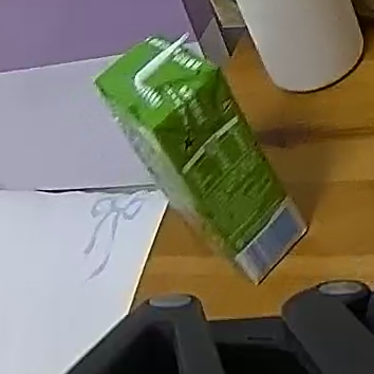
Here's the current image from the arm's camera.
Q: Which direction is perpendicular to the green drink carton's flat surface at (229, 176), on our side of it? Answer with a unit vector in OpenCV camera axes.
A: [0.51, 0.36, -0.78]
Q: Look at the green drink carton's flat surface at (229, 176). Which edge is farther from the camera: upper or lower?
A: Lower
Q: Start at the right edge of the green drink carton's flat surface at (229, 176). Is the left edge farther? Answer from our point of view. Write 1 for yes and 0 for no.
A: 0
